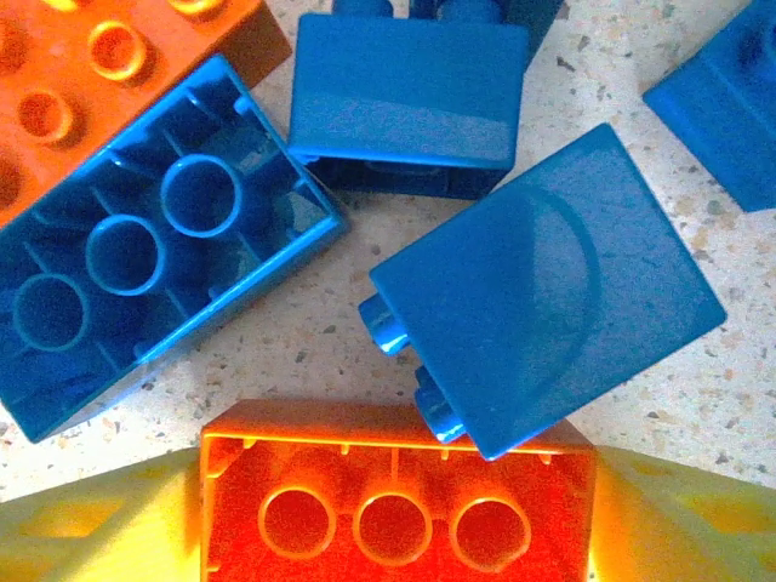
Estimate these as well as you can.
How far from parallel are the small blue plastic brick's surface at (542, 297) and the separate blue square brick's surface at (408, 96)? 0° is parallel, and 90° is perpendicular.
1°

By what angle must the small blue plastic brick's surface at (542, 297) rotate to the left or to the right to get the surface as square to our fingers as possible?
turn it to the right by 5°

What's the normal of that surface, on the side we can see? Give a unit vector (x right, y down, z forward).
(-0.09, 0.05, -0.99)

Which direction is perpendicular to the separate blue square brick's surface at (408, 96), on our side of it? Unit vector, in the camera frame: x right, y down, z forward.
(-0.08, 0.05, -1.00)

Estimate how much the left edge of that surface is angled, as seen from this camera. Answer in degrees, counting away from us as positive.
2

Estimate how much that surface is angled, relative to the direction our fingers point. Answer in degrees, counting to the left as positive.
4

